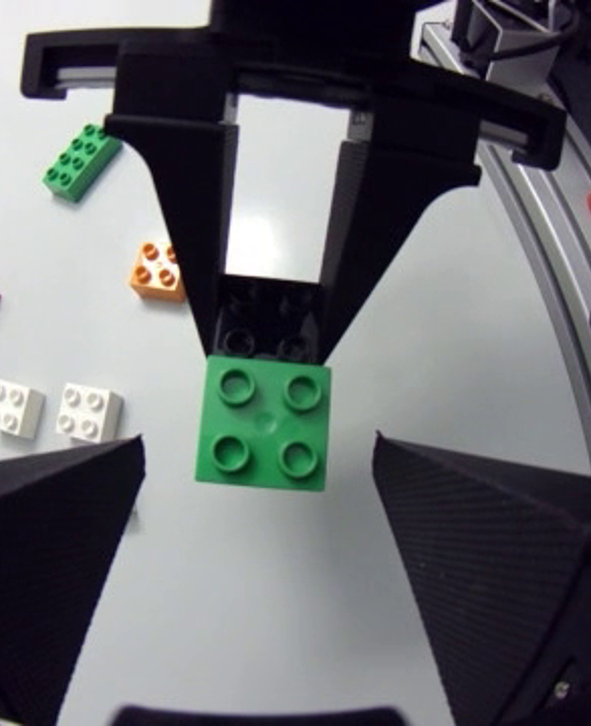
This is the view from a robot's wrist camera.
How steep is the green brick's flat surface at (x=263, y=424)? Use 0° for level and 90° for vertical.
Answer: 11°.
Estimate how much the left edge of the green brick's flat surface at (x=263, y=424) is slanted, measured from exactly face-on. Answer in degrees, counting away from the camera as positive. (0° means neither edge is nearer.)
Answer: -4
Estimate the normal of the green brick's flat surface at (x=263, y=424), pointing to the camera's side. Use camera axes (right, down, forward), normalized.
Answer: [0.13, -0.19, -0.97]
